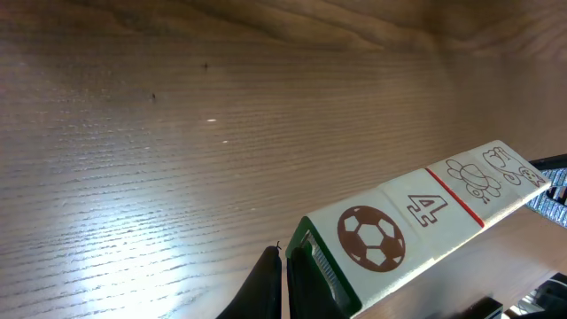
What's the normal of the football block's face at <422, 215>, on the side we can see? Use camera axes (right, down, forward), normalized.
x=0.21, y=-0.67, z=-0.72

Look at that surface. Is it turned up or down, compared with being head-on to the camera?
up

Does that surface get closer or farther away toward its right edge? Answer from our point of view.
farther away

